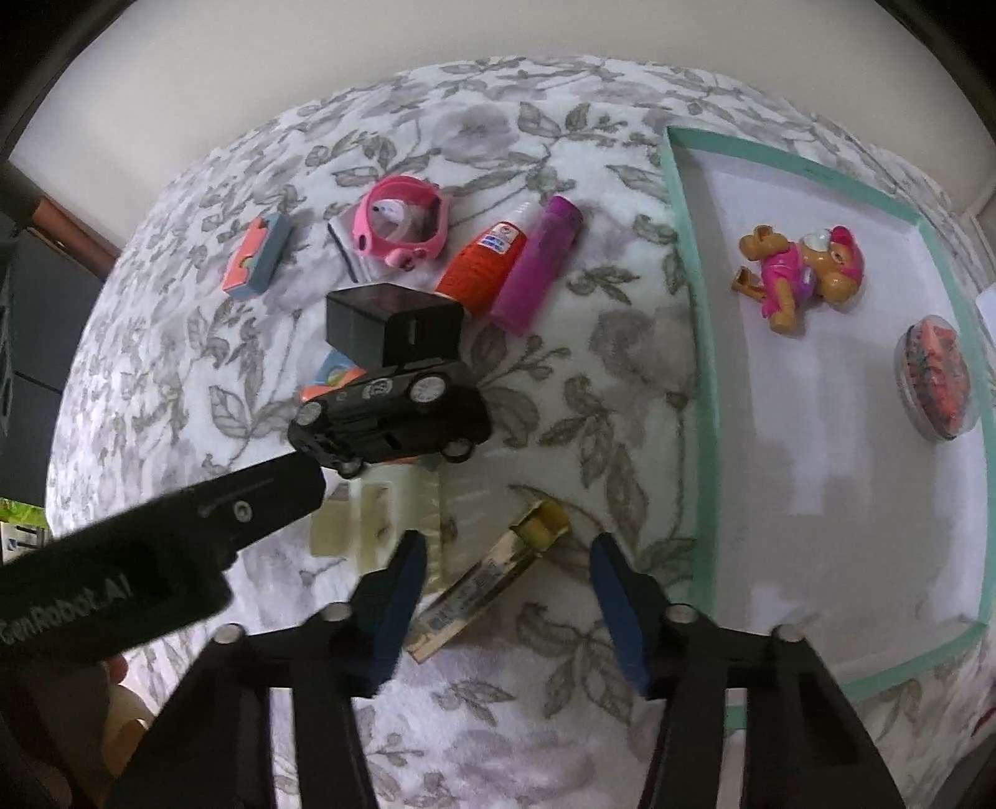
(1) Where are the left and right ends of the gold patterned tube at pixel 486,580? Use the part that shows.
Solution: 407,652 and 562,504
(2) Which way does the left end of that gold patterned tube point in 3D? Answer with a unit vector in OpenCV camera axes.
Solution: x=-0.71, y=0.70, z=-0.13
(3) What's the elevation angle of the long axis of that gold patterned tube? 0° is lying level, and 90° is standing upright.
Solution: 3 deg
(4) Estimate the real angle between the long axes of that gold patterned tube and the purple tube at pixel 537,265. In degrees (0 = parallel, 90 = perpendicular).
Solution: 20 deg
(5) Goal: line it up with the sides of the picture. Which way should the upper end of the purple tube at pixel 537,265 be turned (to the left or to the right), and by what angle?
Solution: turn it 28 deg left
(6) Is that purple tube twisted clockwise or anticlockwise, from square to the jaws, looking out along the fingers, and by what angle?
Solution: 26 deg clockwise
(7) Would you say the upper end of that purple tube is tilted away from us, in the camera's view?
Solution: yes
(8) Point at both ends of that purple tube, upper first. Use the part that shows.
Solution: 572,201 and 504,330
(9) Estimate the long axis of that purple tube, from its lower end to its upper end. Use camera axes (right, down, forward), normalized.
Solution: x=0.42, y=-0.89, z=0.19
